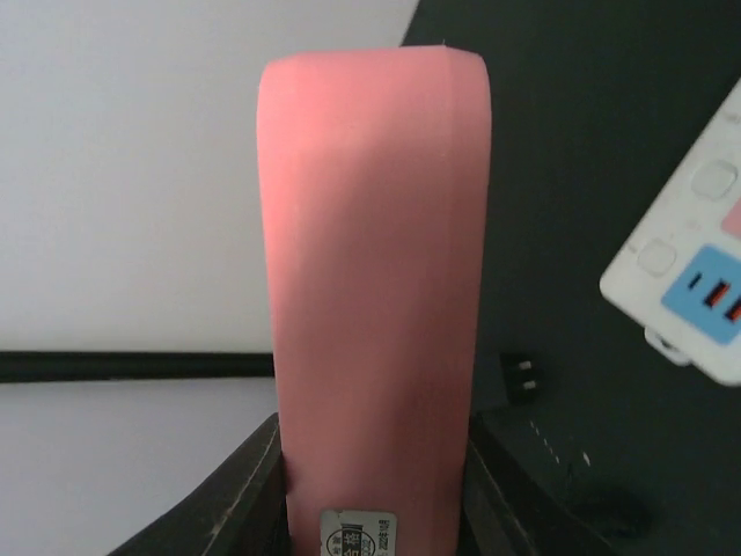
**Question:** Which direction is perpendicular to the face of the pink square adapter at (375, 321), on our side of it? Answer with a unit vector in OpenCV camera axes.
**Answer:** (-0.08, 0.25, -0.96)

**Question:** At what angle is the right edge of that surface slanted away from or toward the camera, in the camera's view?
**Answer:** Toward the camera by 4°

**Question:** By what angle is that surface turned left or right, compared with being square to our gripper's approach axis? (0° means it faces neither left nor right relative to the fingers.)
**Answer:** Left by 4°

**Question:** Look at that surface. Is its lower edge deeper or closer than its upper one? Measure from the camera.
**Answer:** Deeper

